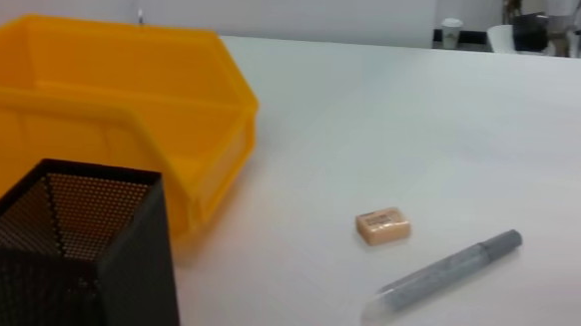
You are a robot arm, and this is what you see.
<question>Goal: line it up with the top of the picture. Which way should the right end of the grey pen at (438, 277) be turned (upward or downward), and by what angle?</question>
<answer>turn it 26° down</answer>
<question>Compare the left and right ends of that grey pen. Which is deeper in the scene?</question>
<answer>right</answer>
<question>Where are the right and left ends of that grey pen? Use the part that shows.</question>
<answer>(521, 236) and (358, 317)</answer>
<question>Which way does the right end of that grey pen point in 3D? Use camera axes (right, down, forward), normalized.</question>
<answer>x=0.86, y=-0.32, z=0.40</answer>
